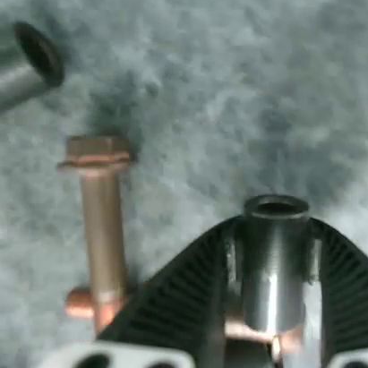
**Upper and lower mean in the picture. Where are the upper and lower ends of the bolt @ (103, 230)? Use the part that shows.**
(94, 136) and (113, 329)

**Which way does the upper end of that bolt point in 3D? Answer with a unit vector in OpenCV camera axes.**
(-0.03, -0.93, -0.37)

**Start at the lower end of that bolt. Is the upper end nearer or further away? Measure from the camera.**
nearer

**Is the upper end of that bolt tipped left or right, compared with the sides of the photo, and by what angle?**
left by 5 degrees

